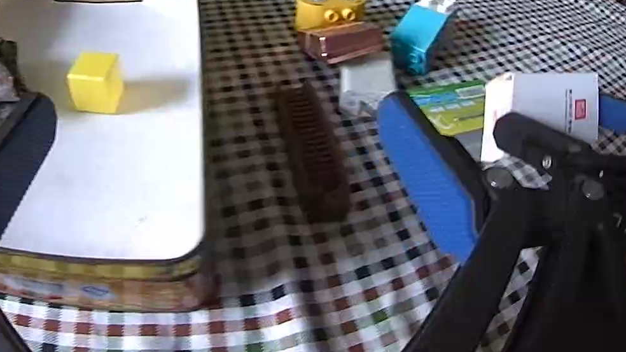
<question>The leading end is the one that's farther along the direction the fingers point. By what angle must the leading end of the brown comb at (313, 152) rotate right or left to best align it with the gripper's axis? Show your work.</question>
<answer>Ends: upper (292, 79); lower (332, 223)
Axis, lower to upper (right, down, forward): x=-0.21, y=-0.79, z=0.57
Fingers: x=-0.23, y=-0.69, z=0.69
Result: turn it right by 1 degree</answer>
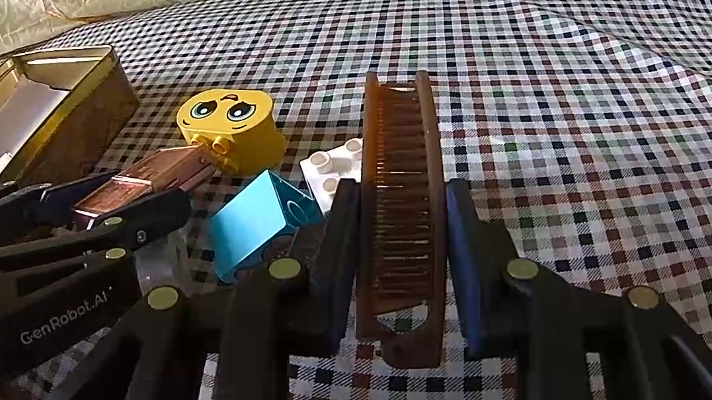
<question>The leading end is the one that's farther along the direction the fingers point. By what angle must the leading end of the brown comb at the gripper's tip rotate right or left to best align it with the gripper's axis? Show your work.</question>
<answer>Ends: upper (406, 71); lower (397, 367)
Axis, lower to upper (right, down, forward): x=0.09, y=-0.91, z=0.40
Fingers: x=0.09, y=-0.51, z=0.85
Result: turn it left by 2 degrees</answer>
